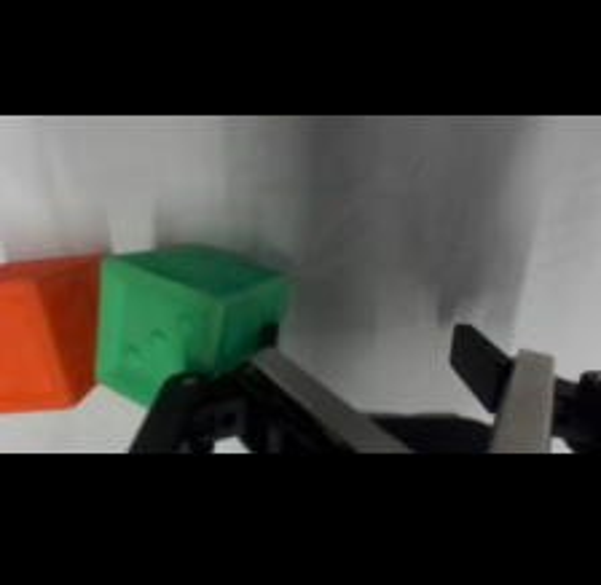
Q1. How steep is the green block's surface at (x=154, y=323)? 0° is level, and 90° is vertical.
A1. 19°

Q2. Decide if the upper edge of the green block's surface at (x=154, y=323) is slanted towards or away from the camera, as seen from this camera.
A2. towards

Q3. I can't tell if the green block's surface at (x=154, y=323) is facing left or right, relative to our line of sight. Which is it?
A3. left

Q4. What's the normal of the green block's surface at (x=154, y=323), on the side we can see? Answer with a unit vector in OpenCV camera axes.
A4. (-0.31, 0.15, -0.94)

